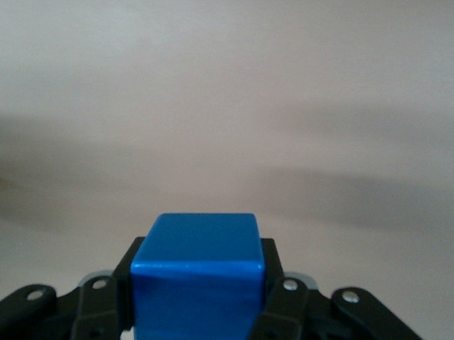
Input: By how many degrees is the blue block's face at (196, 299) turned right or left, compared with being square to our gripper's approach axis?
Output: Left by 1°.
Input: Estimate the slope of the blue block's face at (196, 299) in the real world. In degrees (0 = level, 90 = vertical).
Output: 10°.
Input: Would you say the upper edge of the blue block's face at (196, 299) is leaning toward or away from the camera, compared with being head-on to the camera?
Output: Toward.
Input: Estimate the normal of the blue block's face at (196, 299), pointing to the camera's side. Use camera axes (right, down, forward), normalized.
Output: (-0.01, 0.21, -0.98)
